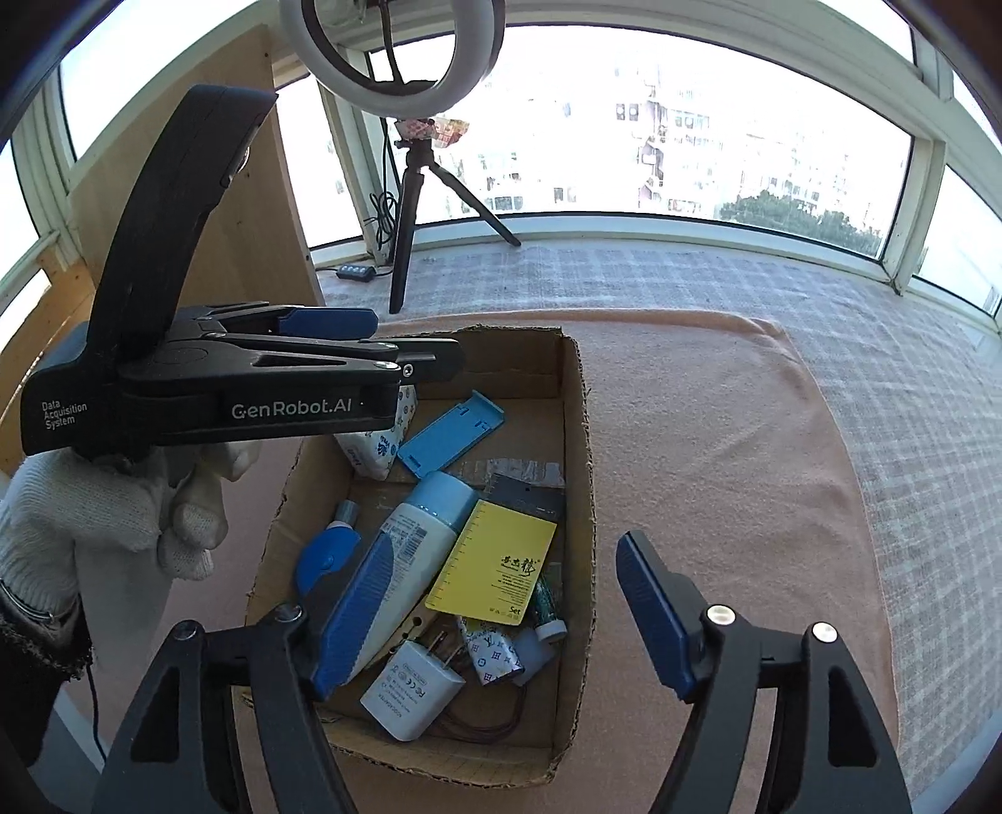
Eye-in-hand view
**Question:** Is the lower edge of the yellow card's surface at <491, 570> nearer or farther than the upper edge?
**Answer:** Nearer

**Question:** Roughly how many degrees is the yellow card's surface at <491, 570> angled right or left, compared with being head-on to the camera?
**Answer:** Left by 16 degrees

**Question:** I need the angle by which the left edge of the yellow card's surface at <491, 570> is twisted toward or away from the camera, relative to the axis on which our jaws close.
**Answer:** Away from the camera by 13 degrees

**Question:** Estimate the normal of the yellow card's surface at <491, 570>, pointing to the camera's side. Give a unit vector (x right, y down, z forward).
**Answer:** x=-0.23, y=-0.75, z=-0.62

